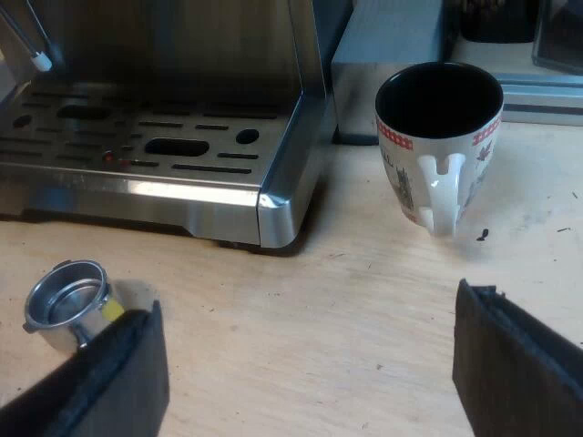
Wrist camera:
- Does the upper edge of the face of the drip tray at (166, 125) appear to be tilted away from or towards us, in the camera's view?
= away
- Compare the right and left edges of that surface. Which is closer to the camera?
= right
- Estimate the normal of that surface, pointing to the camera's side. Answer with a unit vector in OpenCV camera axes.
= (-0.17, -0.67, -0.72)
